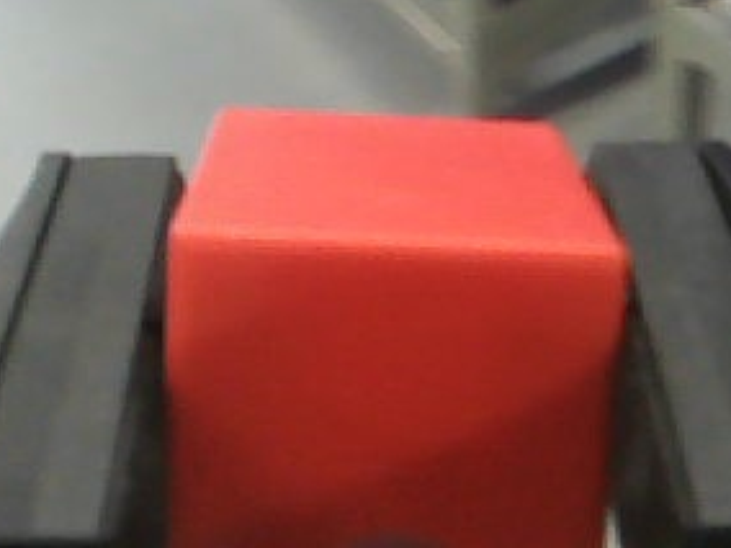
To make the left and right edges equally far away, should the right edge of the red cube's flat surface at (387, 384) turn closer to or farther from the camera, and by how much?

turn it closer to the camera by 5 degrees

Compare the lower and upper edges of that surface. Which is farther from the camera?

lower

